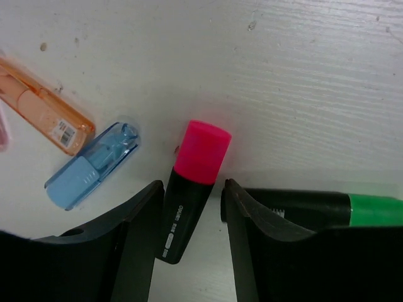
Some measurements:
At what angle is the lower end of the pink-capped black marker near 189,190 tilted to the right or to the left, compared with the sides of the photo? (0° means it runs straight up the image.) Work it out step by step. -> Ends: lower 166,262; upper 211,124
Result: 18° left
